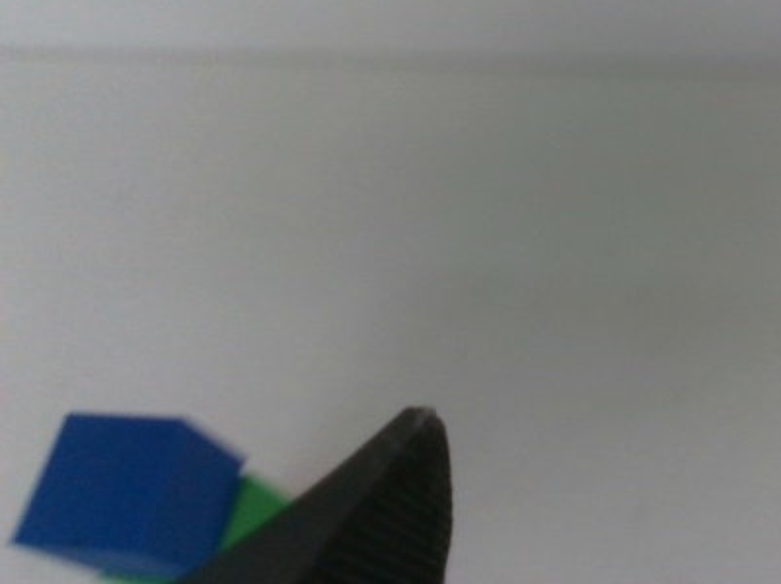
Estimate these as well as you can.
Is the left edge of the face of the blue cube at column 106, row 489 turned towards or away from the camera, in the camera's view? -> Away
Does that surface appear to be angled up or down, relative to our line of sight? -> Up
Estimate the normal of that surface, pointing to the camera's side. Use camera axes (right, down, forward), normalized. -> (-0.30, -0.45, -0.84)
